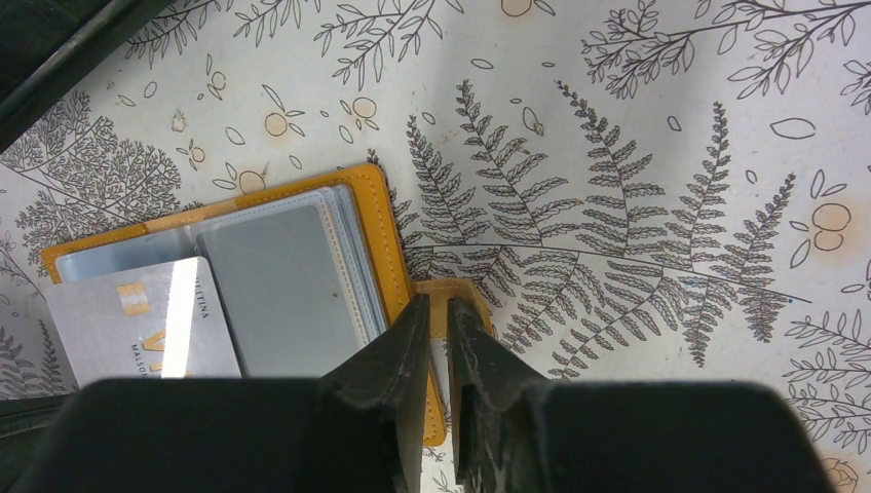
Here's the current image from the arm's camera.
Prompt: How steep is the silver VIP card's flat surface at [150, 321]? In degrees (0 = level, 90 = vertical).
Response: 26 degrees

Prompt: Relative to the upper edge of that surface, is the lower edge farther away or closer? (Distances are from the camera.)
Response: Farther away

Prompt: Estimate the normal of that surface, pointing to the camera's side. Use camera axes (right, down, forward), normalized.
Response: [0.20, 0.17, -0.97]

